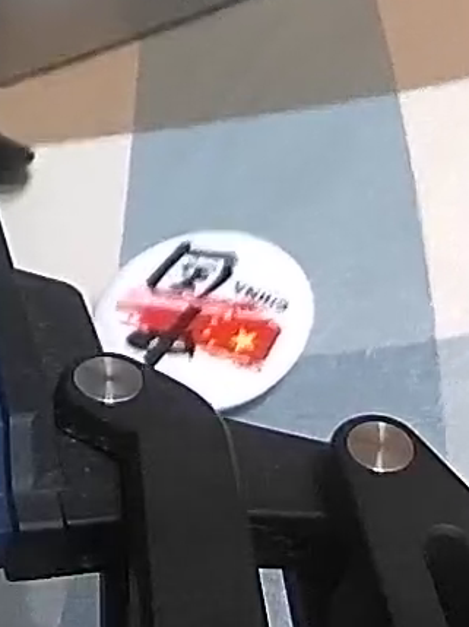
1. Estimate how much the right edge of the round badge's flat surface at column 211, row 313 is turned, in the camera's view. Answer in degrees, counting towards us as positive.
5
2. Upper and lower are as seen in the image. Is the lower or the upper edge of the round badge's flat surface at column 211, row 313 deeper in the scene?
Upper.
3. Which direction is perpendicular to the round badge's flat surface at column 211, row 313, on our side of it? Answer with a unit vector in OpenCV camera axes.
[-0.05, -0.60, -0.80]
